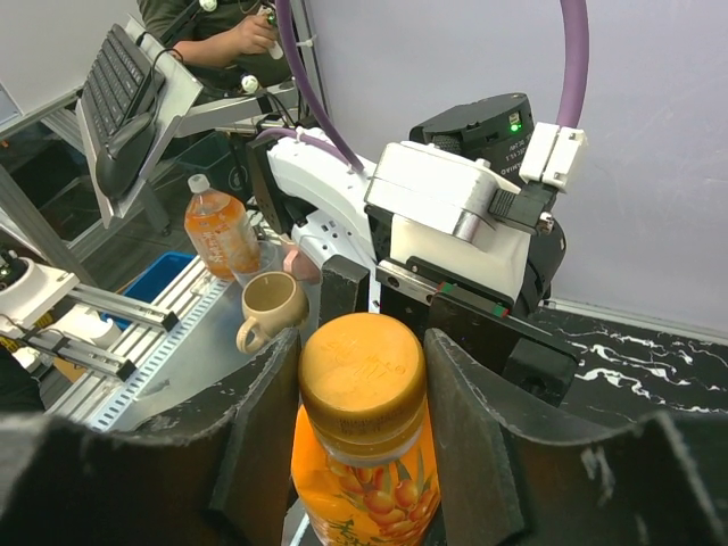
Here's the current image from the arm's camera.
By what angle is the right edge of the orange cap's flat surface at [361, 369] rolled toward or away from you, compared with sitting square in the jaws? Toward me by 5°
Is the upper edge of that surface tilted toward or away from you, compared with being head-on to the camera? Away from me
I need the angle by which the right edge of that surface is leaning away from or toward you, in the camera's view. Toward me by 7°
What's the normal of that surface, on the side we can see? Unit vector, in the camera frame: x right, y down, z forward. [-0.10, -0.71, -0.70]
